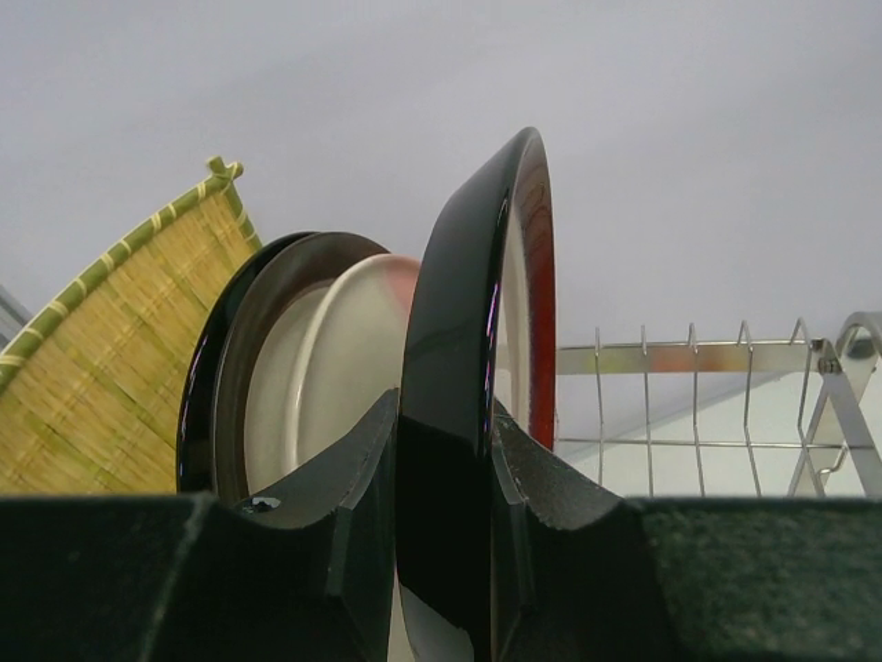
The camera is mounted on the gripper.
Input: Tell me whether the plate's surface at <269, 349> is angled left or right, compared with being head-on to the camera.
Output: right
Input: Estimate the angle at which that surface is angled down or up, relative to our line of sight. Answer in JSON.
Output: {"direction": "up", "degrees": 13}
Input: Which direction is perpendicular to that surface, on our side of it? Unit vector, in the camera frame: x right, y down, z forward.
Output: x=0.85, y=-0.19, z=-0.50
